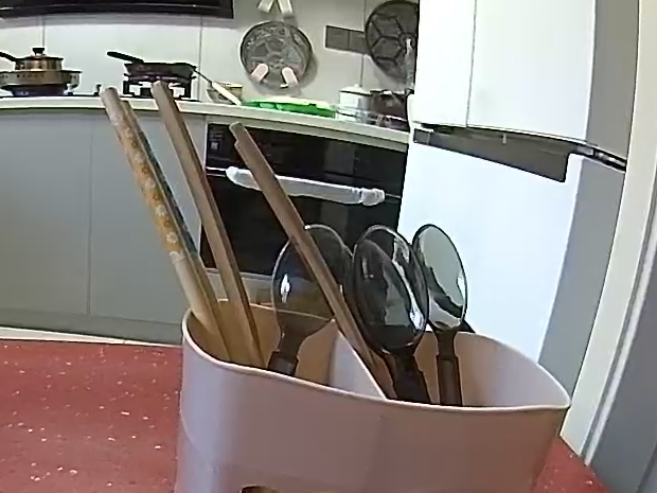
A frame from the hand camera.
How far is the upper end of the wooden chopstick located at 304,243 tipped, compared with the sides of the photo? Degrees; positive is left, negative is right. 30
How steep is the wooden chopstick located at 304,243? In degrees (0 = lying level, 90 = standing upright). 50 degrees
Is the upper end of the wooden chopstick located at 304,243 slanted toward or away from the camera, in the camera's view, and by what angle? away by 6 degrees
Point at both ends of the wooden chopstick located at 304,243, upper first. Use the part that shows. 230,125 and 369,366
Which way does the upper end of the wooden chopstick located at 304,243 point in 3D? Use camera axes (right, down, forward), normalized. (-0.47, -0.88, 0.08)
